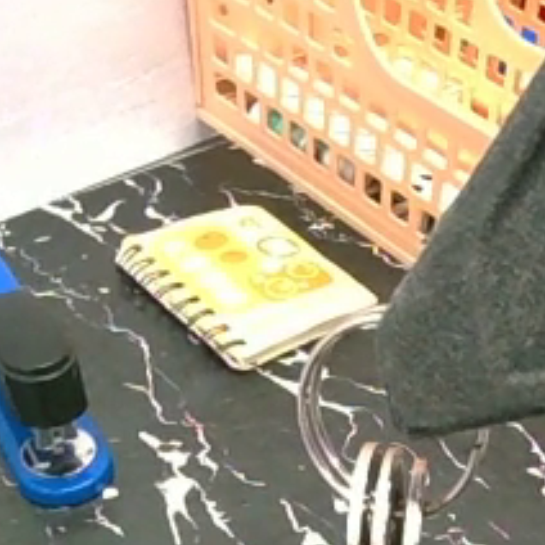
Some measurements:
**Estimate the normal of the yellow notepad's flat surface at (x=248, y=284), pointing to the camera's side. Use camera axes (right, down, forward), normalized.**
x=0.03, y=-0.82, z=-0.57

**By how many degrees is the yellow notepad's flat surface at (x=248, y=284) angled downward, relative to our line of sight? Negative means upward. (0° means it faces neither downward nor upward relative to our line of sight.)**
-55

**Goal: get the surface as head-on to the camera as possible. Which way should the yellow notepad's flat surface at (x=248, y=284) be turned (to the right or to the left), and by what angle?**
Turn it to the left by 1 degree.

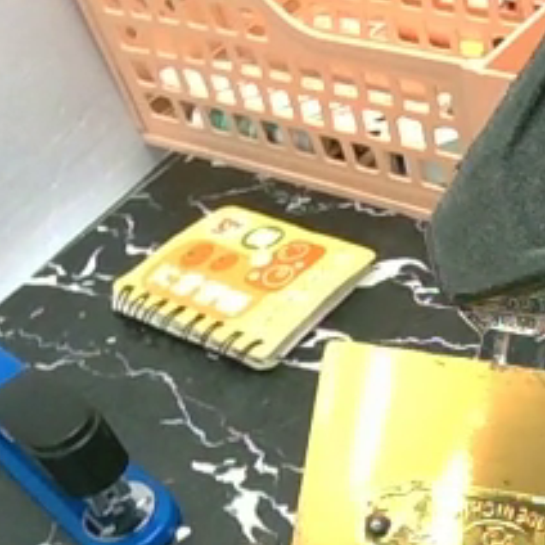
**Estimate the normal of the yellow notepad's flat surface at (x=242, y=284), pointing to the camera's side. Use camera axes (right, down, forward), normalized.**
x=-0.27, y=-0.78, z=-0.56

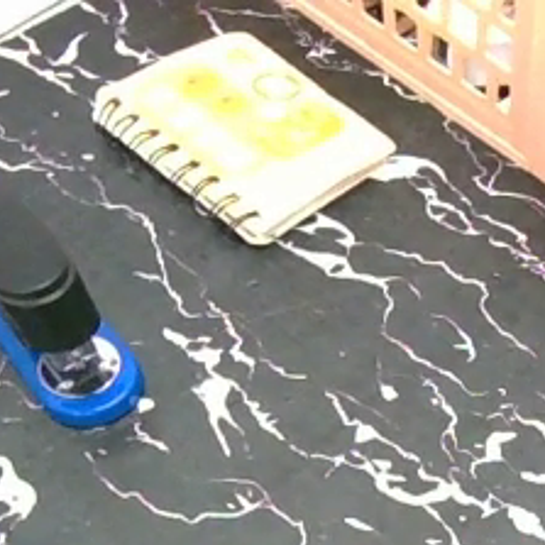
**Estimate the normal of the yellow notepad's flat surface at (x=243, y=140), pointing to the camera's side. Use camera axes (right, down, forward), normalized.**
x=-0.09, y=-0.68, z=-0.73

